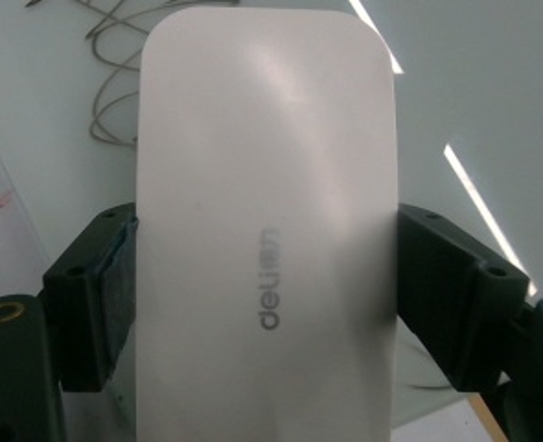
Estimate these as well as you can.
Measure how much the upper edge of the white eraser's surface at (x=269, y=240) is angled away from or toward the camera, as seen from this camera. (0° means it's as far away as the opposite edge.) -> 0 degrees
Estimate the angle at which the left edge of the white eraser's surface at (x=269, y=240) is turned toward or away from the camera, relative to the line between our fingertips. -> Toward by 1 degree
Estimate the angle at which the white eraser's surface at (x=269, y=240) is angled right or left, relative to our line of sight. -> Right by 6 degrees
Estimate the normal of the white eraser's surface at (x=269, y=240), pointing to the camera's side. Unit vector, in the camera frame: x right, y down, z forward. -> (0.11, -0.05, -0.99)
